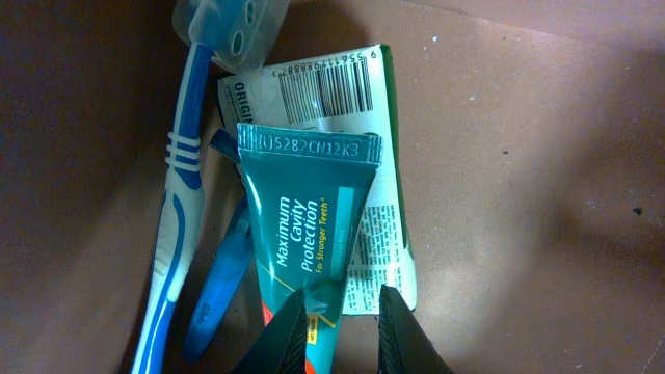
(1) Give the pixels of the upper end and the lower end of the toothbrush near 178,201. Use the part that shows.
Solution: 200,43 and 156,372
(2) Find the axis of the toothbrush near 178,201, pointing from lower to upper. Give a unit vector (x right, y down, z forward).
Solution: x=0.25, y=-0.93, z=-0.27
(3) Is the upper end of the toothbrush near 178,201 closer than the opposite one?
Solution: yes
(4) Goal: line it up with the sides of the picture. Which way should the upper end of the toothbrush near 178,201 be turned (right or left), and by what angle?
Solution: turn it 8 degrees left
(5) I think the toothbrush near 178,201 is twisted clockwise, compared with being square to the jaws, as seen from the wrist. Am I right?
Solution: yes
